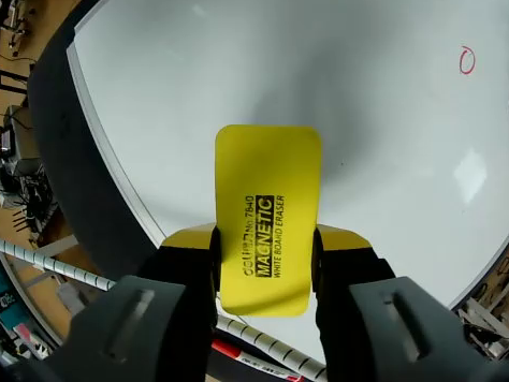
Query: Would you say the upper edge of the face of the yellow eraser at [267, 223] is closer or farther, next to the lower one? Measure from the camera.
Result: Closer.
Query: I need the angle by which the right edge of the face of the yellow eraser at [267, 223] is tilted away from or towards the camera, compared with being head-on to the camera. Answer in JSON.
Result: {"direction": "towards", "degrees": 1}
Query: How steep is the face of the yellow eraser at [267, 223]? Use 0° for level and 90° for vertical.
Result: 3°.
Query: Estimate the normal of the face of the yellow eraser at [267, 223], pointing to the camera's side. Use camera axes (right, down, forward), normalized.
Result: (-0.07, 0.20, -0.98)
